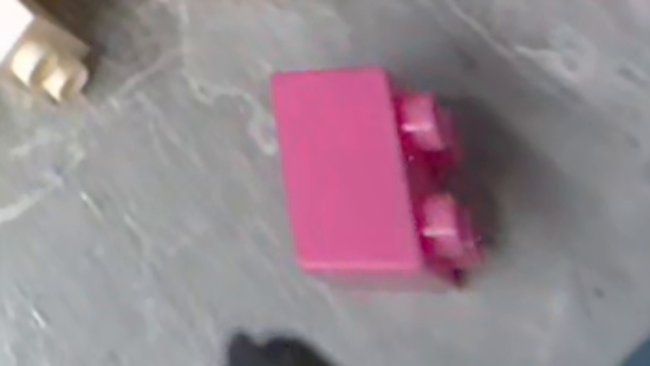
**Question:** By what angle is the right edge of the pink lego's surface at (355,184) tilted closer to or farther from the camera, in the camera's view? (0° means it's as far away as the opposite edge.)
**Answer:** 13 deg closer.

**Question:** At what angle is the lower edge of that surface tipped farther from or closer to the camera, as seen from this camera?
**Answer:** 7 deg closer.

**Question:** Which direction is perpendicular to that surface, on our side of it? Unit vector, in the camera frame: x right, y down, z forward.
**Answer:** [-0.24, -0.12, -0.96]

